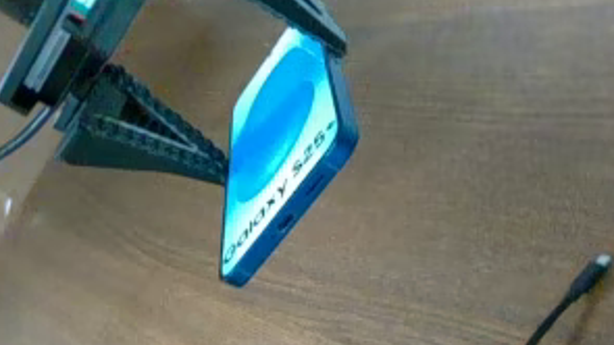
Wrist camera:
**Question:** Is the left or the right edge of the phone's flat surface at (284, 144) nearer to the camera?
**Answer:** Right

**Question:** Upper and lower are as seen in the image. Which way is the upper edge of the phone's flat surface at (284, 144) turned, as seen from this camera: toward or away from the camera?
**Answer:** Away

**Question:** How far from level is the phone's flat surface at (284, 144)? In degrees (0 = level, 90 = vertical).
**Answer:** 19°

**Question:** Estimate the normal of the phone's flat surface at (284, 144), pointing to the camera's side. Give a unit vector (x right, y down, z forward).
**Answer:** x=-0.81, y=-0.50, z=-0.32

